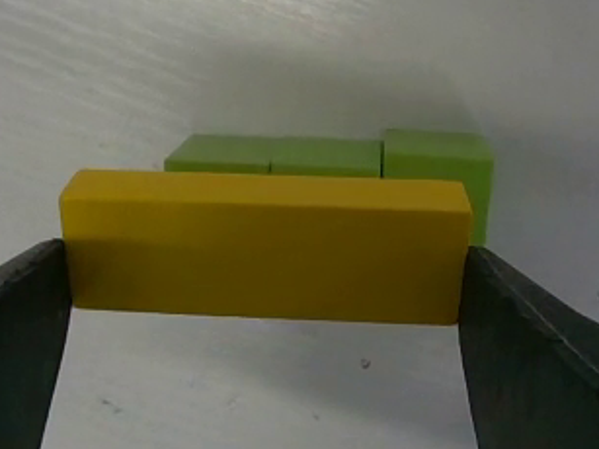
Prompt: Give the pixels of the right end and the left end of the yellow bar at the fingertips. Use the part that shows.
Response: 470,254 and 57,243

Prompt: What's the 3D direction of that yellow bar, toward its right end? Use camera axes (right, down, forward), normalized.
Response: x=1.00, y=0.02, z=-0.07

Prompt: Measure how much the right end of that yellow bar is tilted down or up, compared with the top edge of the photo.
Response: Down by 2 degrees.

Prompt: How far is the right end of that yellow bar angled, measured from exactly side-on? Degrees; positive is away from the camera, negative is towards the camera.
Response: -7

